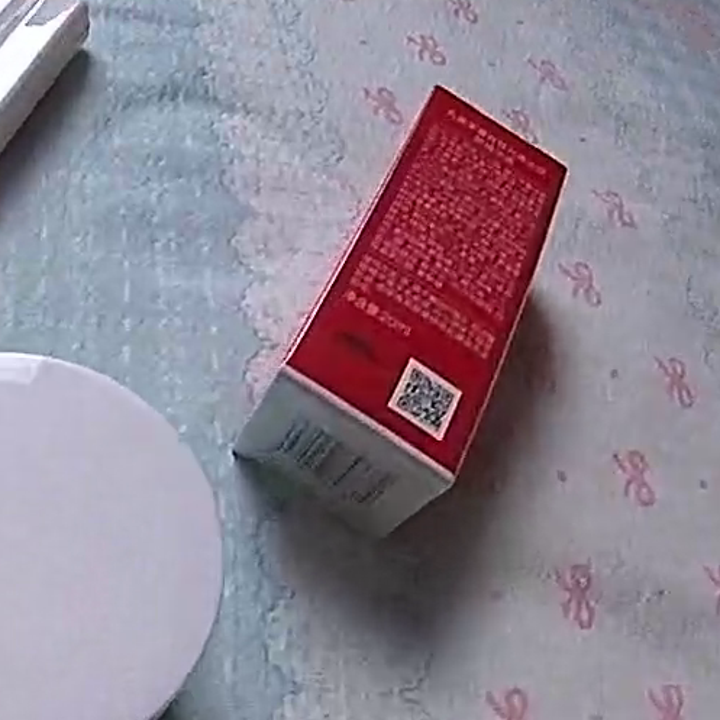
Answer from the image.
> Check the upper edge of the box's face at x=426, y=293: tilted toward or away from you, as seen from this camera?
Away.
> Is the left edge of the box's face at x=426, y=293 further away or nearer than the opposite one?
Nearer.
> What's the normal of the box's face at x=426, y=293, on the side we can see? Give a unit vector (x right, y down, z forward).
(0.35, -0.47, -0.81)
